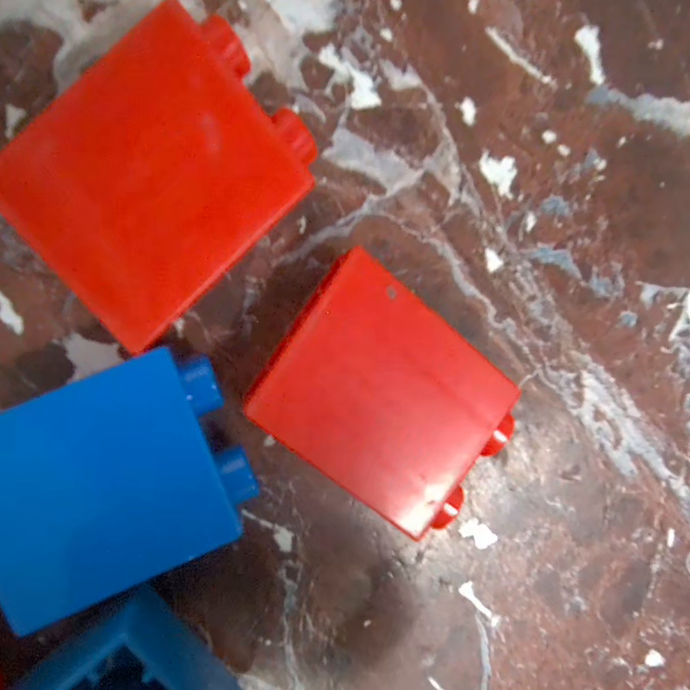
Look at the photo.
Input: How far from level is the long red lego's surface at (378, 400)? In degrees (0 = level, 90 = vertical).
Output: 0 degrees
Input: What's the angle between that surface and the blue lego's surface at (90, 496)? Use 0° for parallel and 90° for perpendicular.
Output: 0 degrees
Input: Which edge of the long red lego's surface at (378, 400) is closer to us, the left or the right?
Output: left
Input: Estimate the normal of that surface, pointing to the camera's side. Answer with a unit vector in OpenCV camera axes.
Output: (0.20, 0.04, -0.98)
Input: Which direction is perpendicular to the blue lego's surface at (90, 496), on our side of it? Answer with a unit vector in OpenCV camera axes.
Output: (0.19, 0.04, -0.98)
